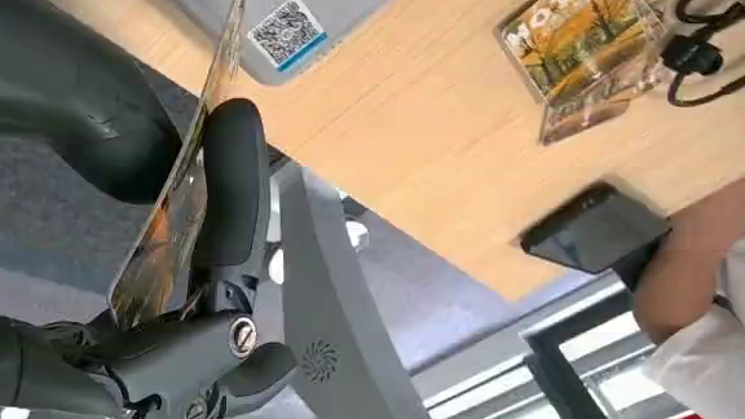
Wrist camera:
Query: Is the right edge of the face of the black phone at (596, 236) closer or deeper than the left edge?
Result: deeper
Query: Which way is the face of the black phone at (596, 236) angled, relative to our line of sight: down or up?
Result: down
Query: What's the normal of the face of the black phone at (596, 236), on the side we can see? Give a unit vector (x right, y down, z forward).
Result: x=0.45, y=0.74, z=-0.50
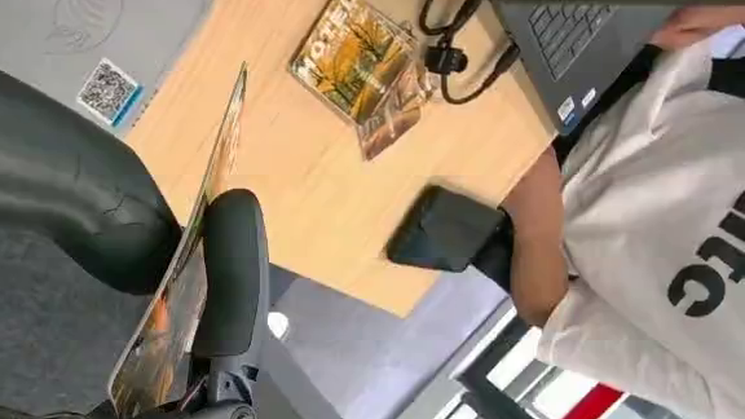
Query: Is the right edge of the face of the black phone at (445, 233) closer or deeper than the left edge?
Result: deeper
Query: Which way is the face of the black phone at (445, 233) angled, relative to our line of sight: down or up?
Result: down
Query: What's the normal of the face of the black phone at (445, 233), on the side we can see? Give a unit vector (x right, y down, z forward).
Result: x=0.71, y=0.49, z=-0.50
